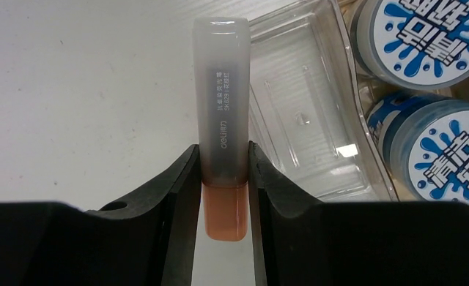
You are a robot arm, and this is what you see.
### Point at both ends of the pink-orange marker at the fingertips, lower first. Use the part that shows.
(221, 240) and (224, 17)

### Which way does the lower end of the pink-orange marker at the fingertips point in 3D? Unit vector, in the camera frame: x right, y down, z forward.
(-0.03, 0.90, 0.43)

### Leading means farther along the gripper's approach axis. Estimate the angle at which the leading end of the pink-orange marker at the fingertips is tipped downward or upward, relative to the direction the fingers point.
Up by 60 degrees.

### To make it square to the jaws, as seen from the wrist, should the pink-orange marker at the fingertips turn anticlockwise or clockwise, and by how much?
Turn it anticlockwise by 3 degrees.

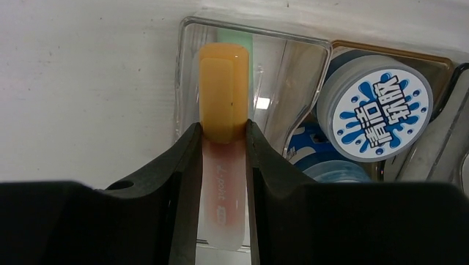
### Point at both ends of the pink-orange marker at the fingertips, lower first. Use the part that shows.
(223, 250) and (224, 43)

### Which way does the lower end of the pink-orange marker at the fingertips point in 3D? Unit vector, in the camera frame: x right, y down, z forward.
(-0.02, 0.82, 0.57)

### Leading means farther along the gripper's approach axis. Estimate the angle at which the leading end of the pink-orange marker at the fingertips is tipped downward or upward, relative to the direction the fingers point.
Up by 66 degrees.

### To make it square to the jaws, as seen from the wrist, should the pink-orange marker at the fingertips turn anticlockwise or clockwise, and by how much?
Turn it anticlockwise by 2 degrees.

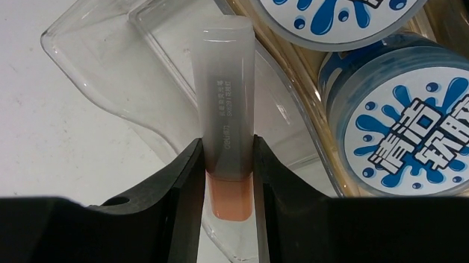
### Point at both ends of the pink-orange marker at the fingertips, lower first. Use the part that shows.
(230, 221) and (222, 16)

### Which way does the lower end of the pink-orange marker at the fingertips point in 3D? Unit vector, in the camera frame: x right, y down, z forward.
(0.02, 0.78, 0.62)

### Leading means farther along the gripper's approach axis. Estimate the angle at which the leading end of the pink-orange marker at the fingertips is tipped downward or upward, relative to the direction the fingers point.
Up by 73 degrees.

